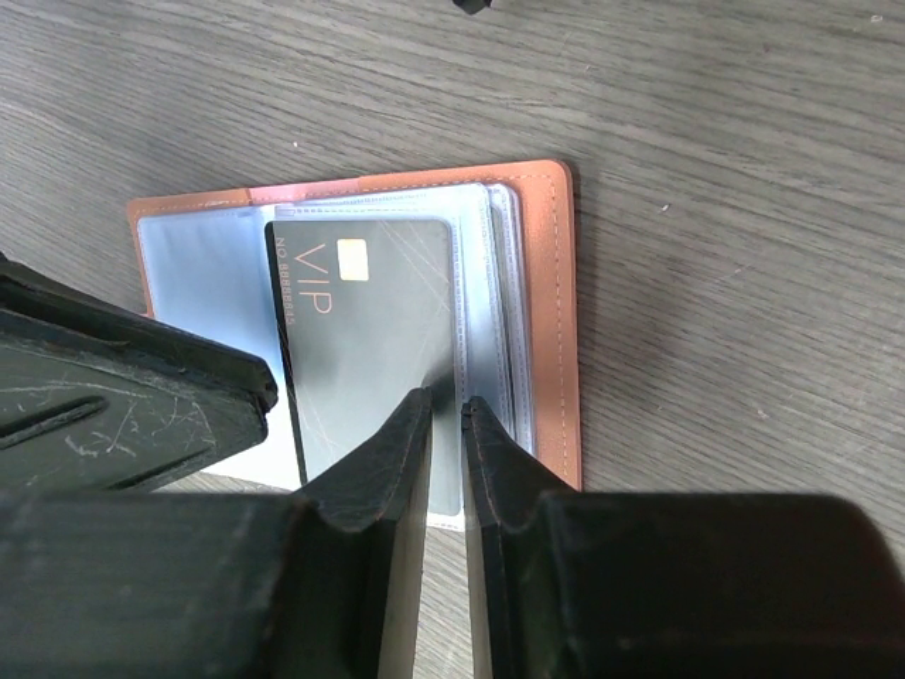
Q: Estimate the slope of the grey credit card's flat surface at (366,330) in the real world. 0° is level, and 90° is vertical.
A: 7 degrees
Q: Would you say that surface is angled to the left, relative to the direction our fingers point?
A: Yep
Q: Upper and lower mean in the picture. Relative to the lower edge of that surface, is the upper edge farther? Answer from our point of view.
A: Nope
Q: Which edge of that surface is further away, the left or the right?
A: The left edge
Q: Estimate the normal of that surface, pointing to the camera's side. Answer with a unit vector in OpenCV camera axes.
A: [-0.33, 0.31, -0.89]
